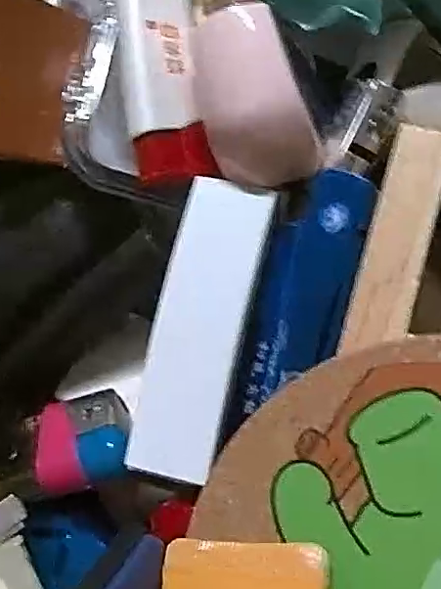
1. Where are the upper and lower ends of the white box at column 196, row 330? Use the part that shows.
column 234, row 181 and column 168, row 481
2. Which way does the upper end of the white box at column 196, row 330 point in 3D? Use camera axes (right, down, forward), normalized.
(0.21, -0.94, 0.28)
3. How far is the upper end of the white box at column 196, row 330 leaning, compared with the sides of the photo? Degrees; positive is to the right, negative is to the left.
12
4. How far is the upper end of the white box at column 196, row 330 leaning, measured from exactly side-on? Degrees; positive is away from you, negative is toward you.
13
